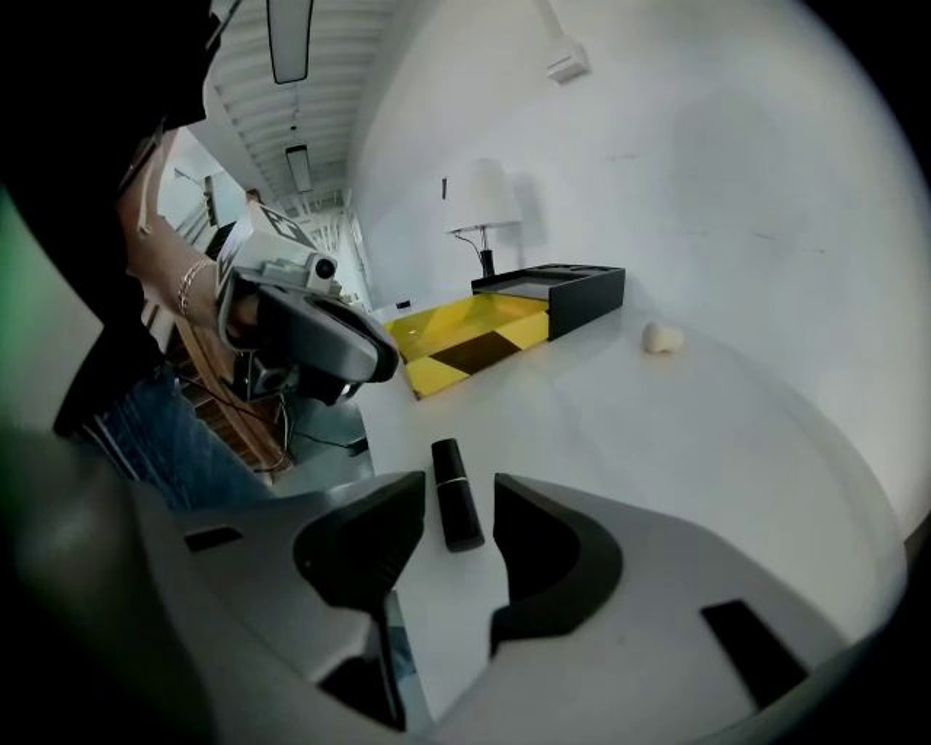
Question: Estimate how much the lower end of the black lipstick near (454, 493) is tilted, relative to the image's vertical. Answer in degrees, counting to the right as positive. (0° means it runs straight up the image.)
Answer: 12

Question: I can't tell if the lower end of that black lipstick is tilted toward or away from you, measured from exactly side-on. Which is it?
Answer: Toward me.

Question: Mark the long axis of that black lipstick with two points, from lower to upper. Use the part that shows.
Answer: (467, 550) and (443, 439)

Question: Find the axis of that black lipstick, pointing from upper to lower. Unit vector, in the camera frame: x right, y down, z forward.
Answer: (0.22, 0.51, -0.83)

